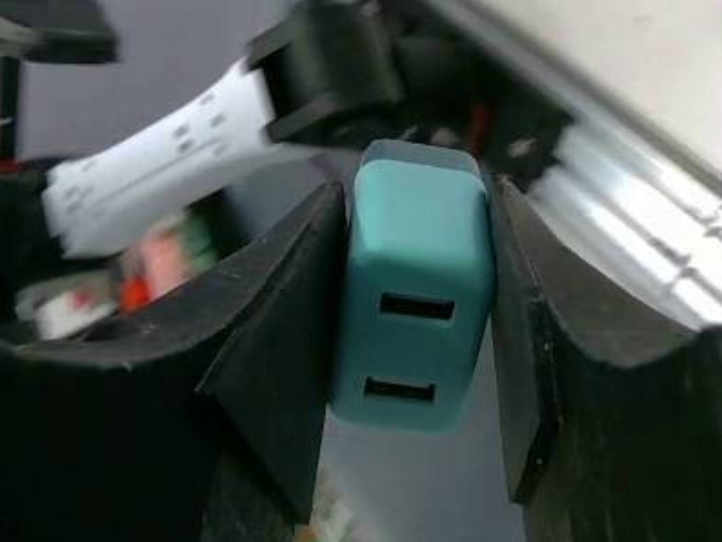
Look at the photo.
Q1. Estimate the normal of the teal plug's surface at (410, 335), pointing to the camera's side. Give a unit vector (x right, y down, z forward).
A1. x=-0.08, y=0.56, z=-0.83

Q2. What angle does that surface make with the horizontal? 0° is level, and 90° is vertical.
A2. 51 degrees

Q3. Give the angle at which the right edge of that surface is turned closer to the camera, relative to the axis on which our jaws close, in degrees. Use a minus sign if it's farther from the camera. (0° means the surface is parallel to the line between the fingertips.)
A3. -2

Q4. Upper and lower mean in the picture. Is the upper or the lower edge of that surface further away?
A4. the lower edge

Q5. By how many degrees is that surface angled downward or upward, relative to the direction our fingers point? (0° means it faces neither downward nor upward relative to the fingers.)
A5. upward by 29 degrees

